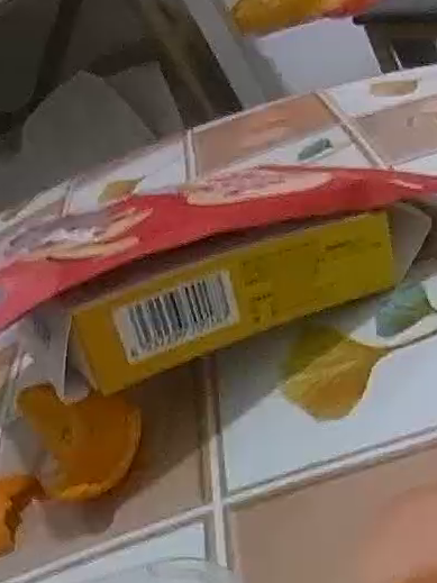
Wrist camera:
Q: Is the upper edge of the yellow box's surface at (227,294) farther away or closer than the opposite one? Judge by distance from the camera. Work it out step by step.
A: Normal (right, down, forward): [0.39, 0.18, -0.91]
Result: Closer
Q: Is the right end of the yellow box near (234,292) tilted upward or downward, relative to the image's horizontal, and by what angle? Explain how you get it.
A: Ends: right (400,242); left (73,356)
Result: 19° up
